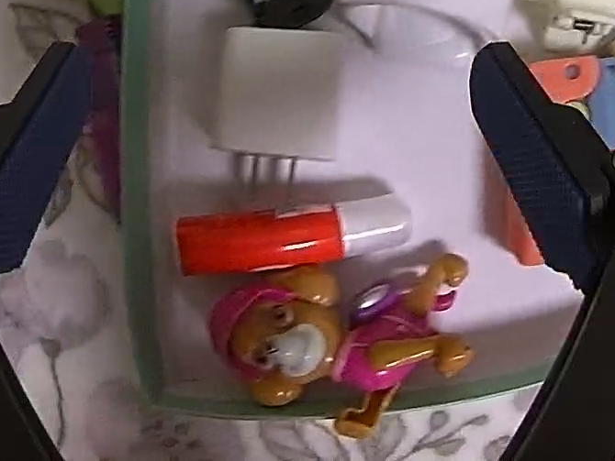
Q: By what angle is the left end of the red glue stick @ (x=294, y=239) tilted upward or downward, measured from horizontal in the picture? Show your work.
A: Ends: left (x=175, y=250); right (x=410, y=217)
Result: Downward by 8°
